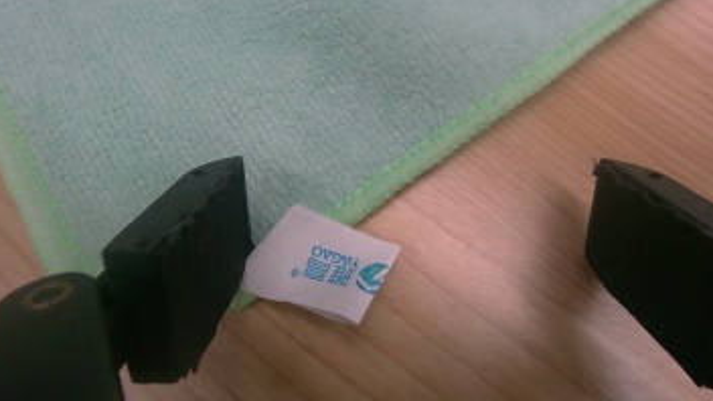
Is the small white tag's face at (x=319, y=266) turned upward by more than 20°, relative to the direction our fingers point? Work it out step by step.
Normal (right, down, forward): (-0.01, -0.22, -0.98)
Fingers: (0.04, -0.39, 0.92)
Result: yes
